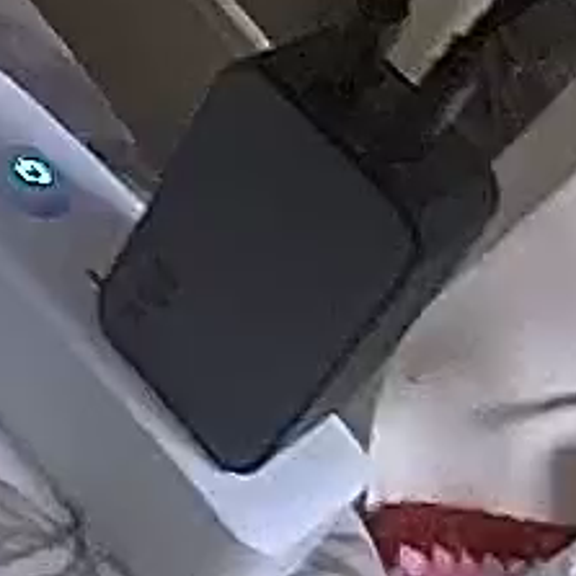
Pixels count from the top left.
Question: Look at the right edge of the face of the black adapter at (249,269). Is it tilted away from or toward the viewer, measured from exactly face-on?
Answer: Toward.

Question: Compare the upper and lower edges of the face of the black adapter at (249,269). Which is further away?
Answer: Lower.

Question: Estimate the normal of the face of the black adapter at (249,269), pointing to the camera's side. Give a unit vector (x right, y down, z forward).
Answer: (-0.48, 0.33, -0.81)

